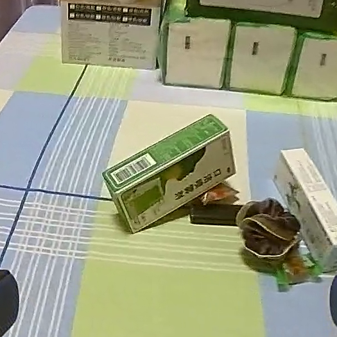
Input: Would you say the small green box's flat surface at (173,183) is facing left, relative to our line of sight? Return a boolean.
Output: false
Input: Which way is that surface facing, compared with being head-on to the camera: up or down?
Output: down
